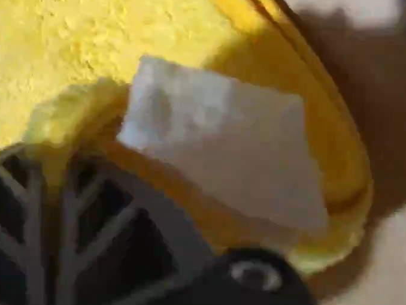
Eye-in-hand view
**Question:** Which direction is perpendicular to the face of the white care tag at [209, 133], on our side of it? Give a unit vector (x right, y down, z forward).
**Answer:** x=0.17, y=-0.27, z=-0.95

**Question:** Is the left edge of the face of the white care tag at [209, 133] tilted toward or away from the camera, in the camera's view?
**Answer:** Toward the camera.

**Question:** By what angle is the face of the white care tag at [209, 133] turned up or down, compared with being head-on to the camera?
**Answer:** Up by 18 deg.

